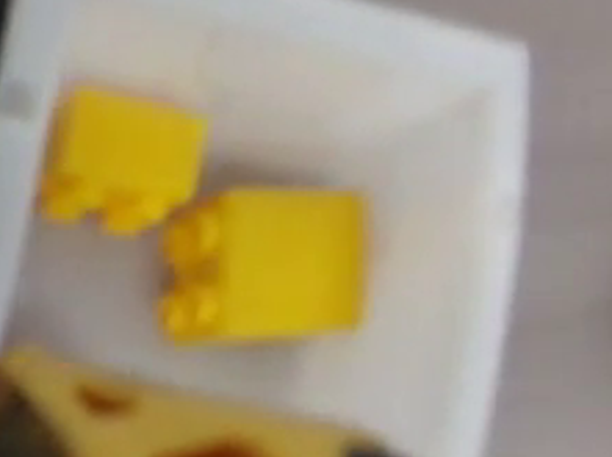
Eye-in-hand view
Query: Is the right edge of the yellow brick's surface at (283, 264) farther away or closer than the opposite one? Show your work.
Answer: Normal (right, down, forward): [0.48, -0.12, -0.87]
Result: farther away
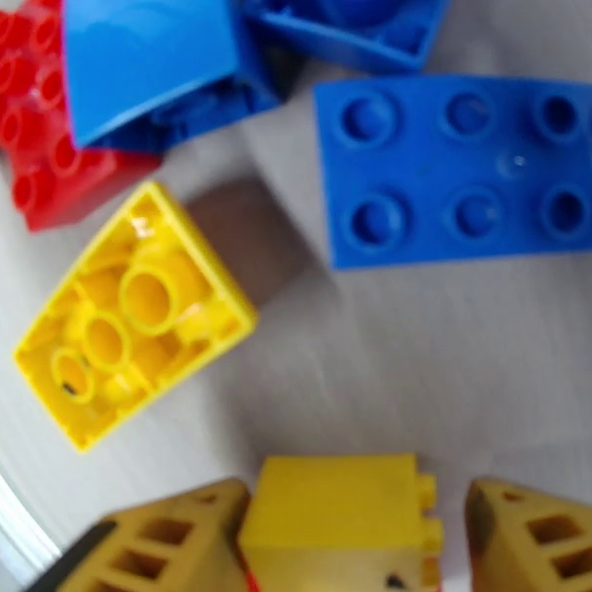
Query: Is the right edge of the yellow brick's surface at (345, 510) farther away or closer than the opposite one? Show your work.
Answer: Normal (right, down, forward): [-0.15, -0.95, -0.26]
Result: closer
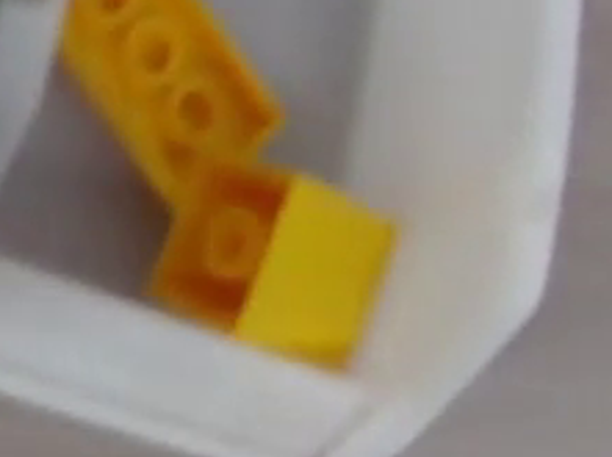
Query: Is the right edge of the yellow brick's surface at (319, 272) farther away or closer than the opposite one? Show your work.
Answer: Normal (right, down, forward): [0.68, 0.19, -0.71]
Result: farther away
